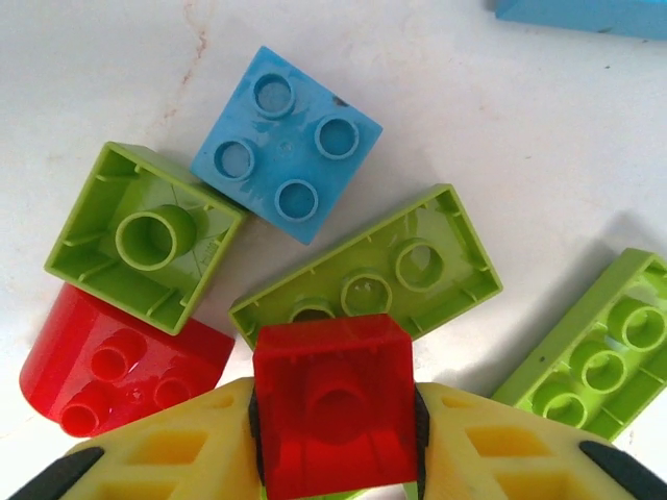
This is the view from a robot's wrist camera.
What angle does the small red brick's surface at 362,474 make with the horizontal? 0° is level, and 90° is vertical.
16 degrees.

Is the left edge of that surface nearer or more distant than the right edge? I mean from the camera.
Nearer.

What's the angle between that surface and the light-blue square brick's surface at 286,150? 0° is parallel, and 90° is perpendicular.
15 degrees.

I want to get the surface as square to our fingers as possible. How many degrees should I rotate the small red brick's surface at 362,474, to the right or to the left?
Turn it 8 degrees left.

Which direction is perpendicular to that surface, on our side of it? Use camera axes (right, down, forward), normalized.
x=0.10, y=-0.08, z=-0.99

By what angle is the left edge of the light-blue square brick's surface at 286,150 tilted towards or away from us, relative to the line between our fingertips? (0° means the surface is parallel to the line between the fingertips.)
4 degrees towards.

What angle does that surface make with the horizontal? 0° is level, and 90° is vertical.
1 degree.

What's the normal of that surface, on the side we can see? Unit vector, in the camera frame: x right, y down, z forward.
x=0.06, y=0.18, z=-0.98

